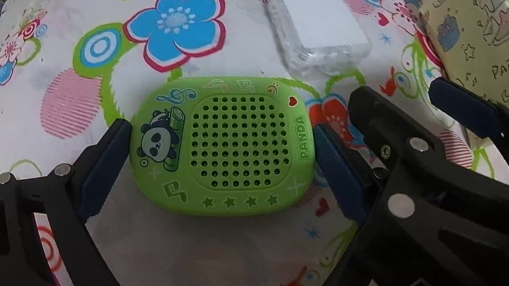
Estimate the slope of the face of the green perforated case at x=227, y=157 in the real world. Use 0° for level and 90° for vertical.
2 deg
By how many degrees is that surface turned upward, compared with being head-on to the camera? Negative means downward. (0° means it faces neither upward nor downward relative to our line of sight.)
12
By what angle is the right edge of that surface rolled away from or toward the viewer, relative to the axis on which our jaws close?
1 deg toward
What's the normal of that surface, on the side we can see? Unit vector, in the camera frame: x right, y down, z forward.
(0.13, -0.27, -0.95)
